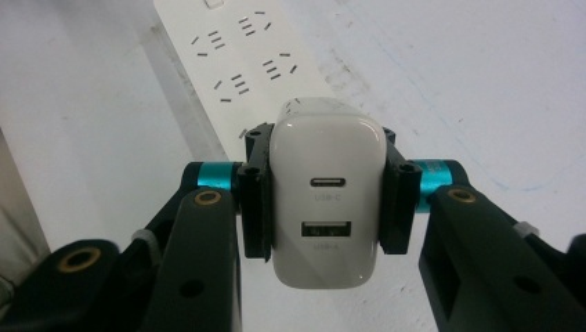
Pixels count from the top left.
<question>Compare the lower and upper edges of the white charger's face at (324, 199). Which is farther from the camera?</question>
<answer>The lower edge</answer>
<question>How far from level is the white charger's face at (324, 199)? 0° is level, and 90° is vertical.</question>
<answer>31°</answer>
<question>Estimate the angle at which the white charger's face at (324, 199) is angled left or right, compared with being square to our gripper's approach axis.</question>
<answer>Left by 1°</answer>
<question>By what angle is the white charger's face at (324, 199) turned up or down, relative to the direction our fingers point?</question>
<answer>Up by 1°</answer>
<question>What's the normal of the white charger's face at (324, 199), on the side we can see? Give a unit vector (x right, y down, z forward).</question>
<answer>x=-0.01, y=0.27, z=-0.96</answer>
